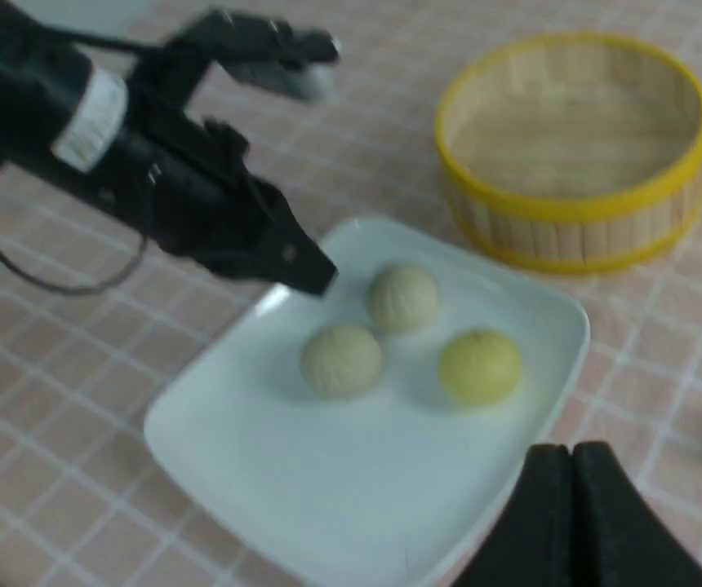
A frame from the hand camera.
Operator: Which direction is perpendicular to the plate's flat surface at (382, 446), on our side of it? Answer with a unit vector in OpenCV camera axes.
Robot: [-0.28, -0.66, -0.70]
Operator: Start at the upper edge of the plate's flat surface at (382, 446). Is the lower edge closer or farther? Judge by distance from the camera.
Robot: closer
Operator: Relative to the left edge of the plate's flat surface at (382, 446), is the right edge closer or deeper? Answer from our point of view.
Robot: closer
